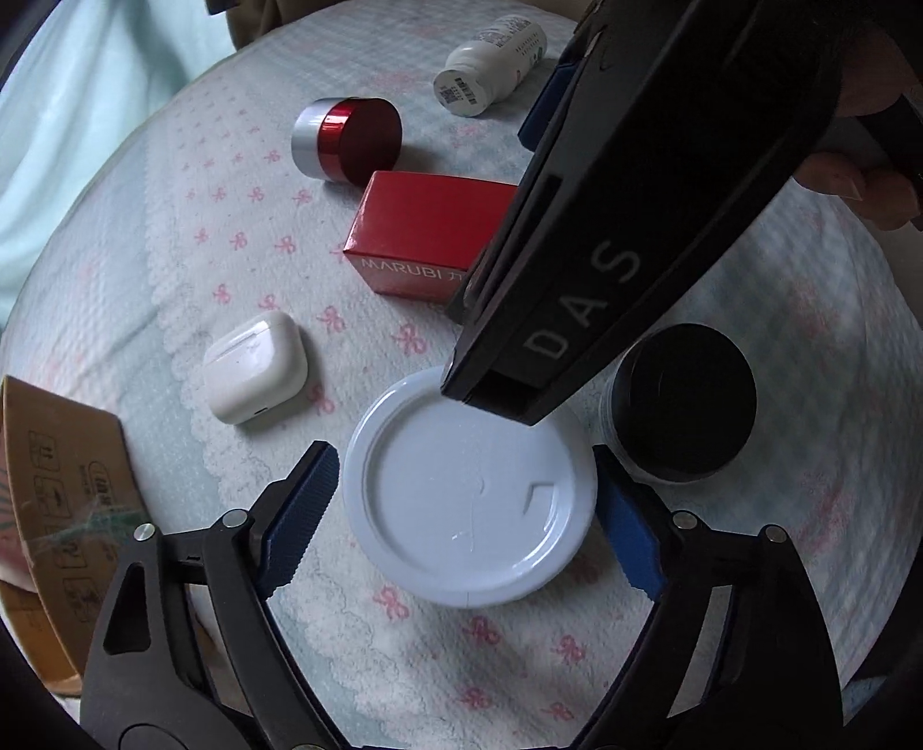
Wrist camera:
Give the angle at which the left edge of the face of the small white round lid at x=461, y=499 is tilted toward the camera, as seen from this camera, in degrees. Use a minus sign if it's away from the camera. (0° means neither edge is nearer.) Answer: -6
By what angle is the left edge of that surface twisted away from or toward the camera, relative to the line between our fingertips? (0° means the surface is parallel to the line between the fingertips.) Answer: 7° away
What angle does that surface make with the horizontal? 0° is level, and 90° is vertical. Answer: 2°
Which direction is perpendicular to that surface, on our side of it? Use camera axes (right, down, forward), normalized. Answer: (-0.11, -0.22, -0.97)
